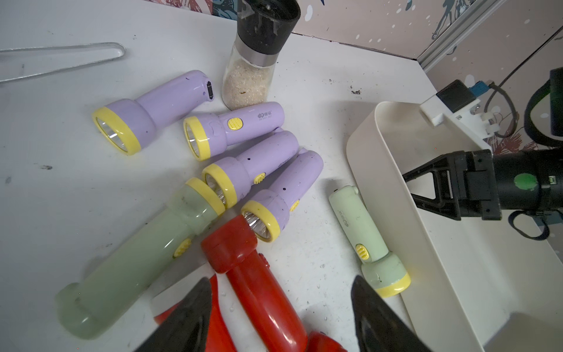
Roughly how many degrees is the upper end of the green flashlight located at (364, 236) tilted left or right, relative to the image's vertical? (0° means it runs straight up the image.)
Left by 28°.
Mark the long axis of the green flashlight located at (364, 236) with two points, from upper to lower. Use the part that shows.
(339, 188) and (395, 294)
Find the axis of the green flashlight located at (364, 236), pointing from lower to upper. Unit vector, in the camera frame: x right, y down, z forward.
x=-0.40, y=-0.86, z=0.31
